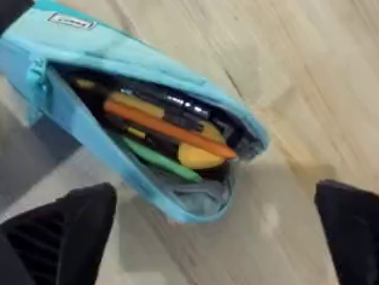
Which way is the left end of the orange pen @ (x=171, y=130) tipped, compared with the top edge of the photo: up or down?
Up
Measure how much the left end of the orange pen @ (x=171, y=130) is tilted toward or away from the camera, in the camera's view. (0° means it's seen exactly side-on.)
0°
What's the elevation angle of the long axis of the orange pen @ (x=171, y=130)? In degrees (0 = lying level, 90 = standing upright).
1°
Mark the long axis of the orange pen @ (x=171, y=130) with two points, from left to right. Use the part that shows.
(x=104, y=103) and (x=236, y=156)
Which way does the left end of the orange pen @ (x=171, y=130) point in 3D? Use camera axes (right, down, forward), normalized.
x=-0.93, y=-0.37, z=-0.04
